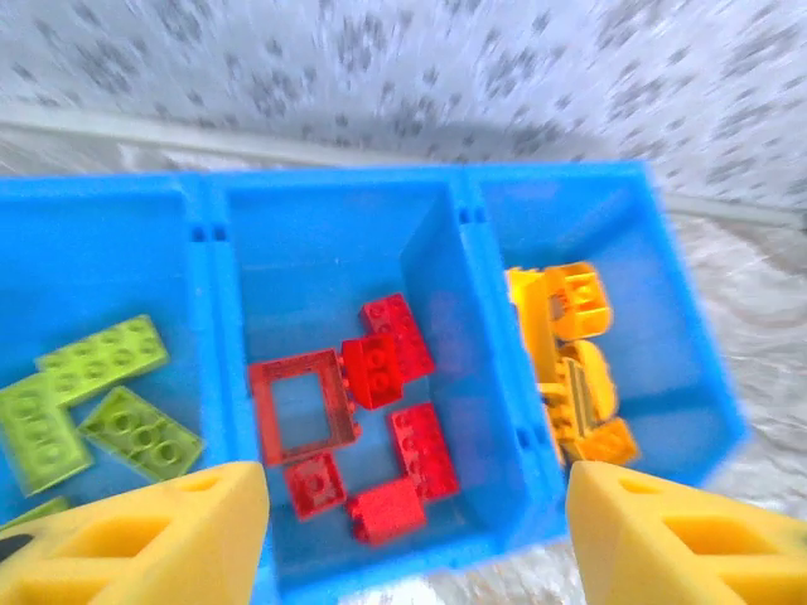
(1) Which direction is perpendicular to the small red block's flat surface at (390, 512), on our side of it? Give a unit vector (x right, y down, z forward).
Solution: x=0.27, y=-0.35, z=-0.90
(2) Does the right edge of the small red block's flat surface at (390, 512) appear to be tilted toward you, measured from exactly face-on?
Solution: no
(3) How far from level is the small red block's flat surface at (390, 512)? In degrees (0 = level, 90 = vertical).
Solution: 2 degrees
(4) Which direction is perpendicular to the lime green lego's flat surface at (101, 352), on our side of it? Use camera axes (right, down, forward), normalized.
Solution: x=0.27, y=-0.32, z=-0.91
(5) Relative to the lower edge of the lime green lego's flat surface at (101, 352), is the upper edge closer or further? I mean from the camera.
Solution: further
